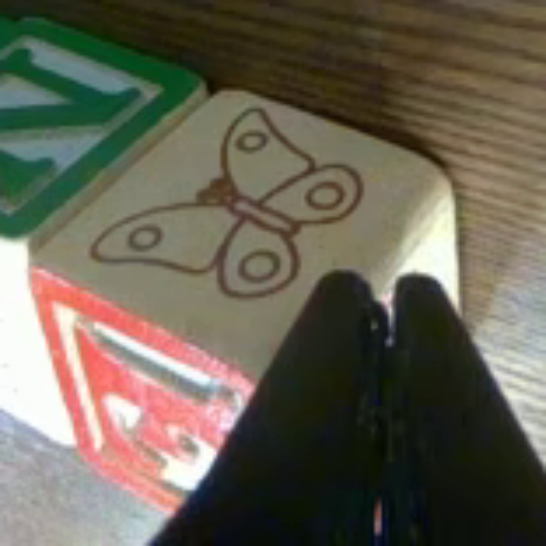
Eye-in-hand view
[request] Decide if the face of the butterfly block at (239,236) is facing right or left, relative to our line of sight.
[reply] left
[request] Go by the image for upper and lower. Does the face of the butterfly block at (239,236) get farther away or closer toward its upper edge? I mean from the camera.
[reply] farther away
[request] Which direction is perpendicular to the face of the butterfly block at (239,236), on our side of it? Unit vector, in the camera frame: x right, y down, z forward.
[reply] (-0.09, -0.67, -0.73)
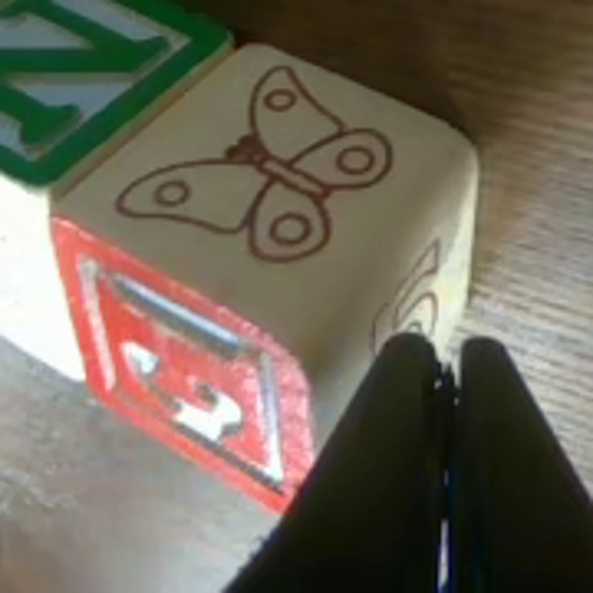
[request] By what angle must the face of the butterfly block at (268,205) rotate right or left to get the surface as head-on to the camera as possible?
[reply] turn it 5 deg right
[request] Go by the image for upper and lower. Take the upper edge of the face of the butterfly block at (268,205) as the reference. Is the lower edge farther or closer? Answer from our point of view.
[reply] closer
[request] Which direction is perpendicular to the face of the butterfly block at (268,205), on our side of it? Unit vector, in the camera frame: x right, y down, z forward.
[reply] (-0.06, -0.55, -0.83)
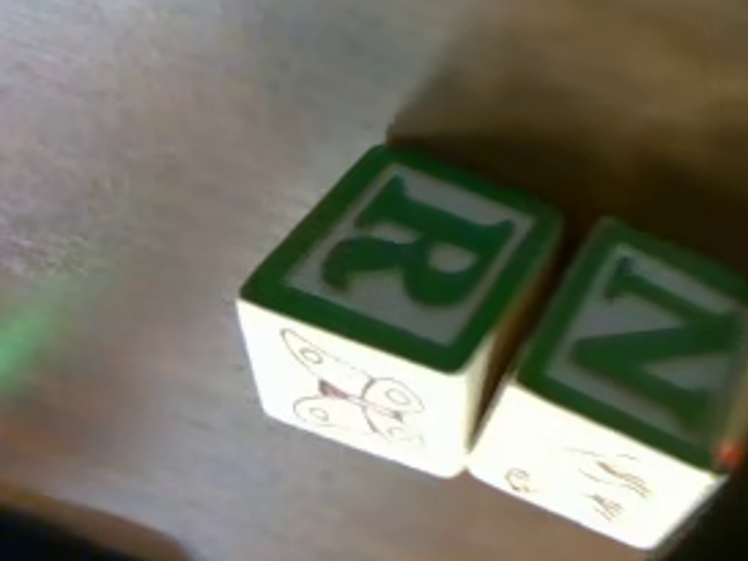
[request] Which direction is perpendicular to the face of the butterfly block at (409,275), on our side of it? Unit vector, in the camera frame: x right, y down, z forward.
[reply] (-0.08, -0.52, -0.85)
